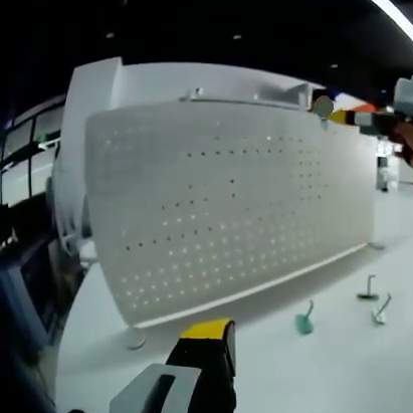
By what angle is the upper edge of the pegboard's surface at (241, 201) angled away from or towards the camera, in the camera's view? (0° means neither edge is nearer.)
towards the camera by 7°
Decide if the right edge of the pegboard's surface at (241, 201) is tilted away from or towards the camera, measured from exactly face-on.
away from the camera
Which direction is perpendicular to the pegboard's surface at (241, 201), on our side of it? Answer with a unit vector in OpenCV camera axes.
x=0.22, y=0.13, z=-0.97
